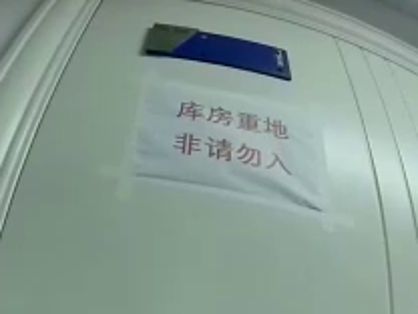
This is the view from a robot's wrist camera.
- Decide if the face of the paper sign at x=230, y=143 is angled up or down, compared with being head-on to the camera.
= Up.
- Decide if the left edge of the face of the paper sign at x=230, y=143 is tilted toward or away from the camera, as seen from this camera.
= Toward.
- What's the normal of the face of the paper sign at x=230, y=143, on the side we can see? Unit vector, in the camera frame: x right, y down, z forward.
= [0.19, -0.66, -0.73]
